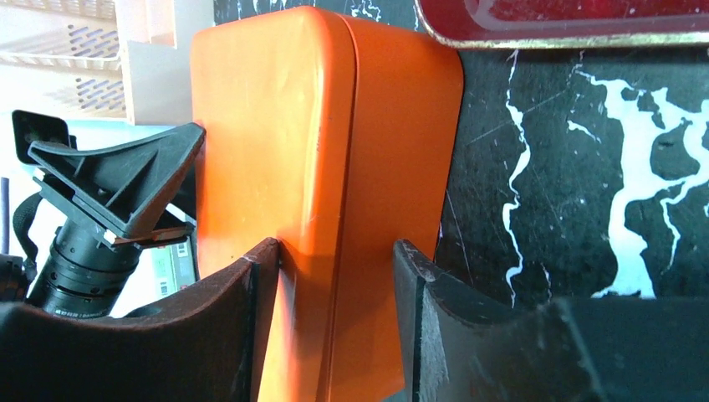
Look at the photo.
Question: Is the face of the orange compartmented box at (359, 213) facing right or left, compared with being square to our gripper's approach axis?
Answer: Right.

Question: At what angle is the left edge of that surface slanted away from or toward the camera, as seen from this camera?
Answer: 34 degrees toward the camera.

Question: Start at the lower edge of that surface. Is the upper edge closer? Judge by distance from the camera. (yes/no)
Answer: Yes.

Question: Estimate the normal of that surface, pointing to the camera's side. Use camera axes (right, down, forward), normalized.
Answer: [0.53, 0.23, -0.82]

